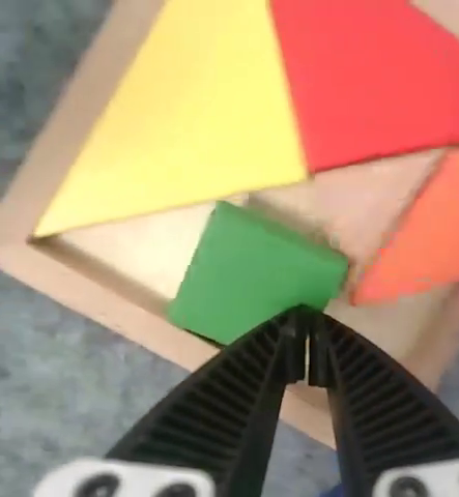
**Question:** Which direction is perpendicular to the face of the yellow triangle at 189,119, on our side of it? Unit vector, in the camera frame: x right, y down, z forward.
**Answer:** [-0.13, 0.16, -0.98]

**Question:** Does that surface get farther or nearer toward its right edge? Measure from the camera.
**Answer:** nearer

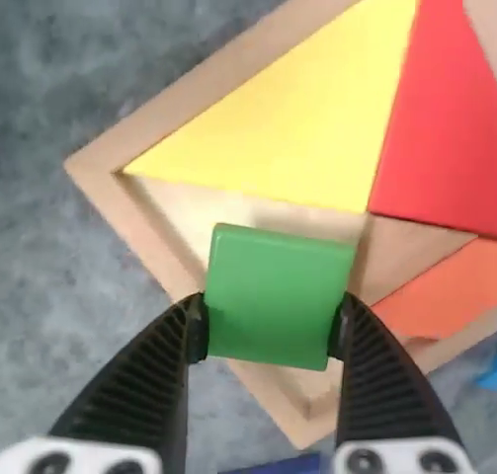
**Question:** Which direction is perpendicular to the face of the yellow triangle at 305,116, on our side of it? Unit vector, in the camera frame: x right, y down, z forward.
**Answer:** [0.04, 0.29, -0.96]

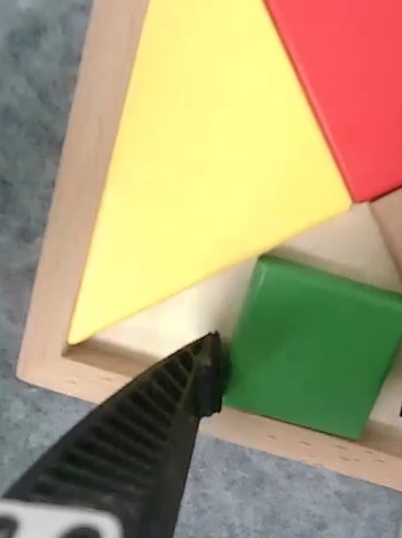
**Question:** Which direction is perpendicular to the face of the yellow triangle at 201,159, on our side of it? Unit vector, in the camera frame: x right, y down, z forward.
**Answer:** [-0.14, 0.29, -0.95]

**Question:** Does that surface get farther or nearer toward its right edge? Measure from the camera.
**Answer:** nearer

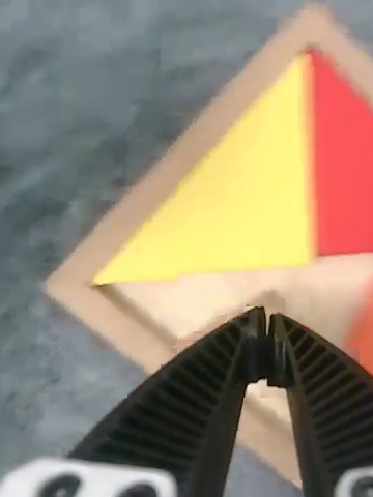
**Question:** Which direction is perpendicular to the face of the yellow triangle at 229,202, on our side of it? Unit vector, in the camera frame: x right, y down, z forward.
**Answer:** [-0.09, 0.03, -1.00]

